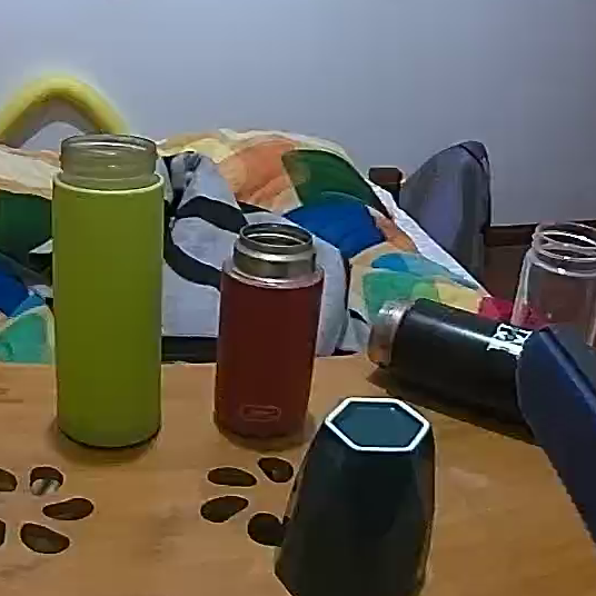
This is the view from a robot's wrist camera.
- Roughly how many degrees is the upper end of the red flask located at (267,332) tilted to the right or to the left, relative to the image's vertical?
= right by 6°
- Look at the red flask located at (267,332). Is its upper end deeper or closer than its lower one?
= closer
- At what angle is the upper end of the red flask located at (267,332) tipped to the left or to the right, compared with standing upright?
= right by 1°
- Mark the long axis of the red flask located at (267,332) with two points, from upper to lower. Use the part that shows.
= (278,220) and (255,444)
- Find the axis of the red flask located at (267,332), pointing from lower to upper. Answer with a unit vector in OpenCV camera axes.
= [0.10, -0.93, -0.34]
